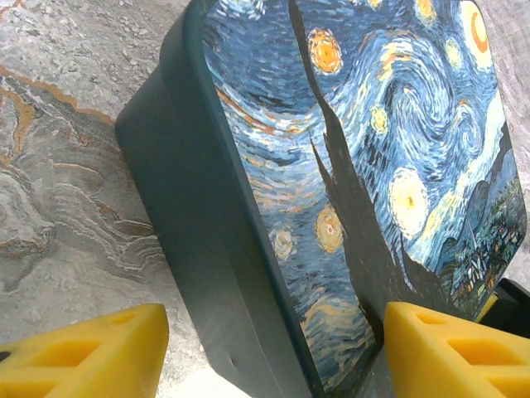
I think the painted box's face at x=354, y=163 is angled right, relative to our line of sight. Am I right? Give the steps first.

Normal (right, down, forward): x=0.59, y=-0.08, z=-0.80
Result: Yes

